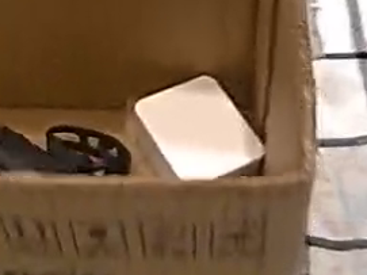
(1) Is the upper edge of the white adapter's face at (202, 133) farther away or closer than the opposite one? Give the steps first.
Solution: Normal (right, down, forward): [0.06, -0.57, -0.82]
Result: farther away
